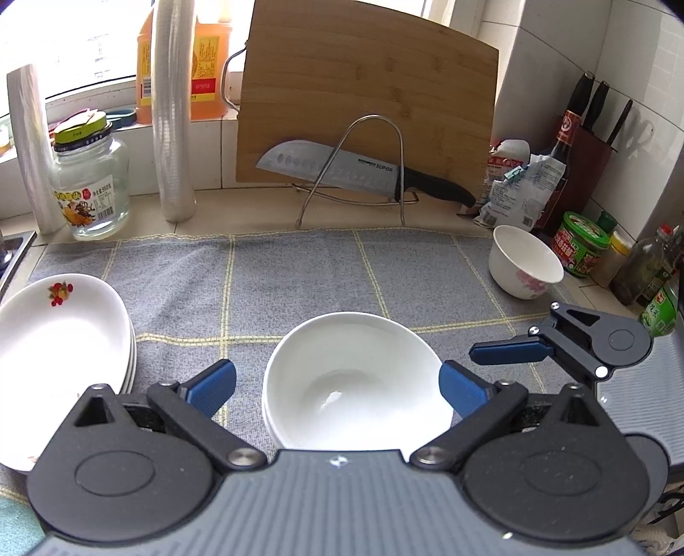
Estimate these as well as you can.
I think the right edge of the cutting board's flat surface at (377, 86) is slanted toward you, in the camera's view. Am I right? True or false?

False

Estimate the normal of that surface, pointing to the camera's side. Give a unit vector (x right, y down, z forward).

[0.28, 0.42, -0.87]

